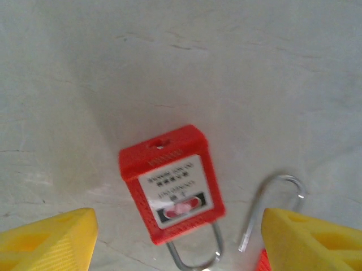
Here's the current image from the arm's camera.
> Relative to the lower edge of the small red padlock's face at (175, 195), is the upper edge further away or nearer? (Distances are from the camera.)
Nearer
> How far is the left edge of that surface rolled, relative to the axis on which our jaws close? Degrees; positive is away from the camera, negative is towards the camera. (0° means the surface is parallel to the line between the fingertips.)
-14
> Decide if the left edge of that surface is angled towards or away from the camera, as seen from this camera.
Towards
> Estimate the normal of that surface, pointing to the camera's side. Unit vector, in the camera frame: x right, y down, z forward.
[0.26, 0.32, -0.91]
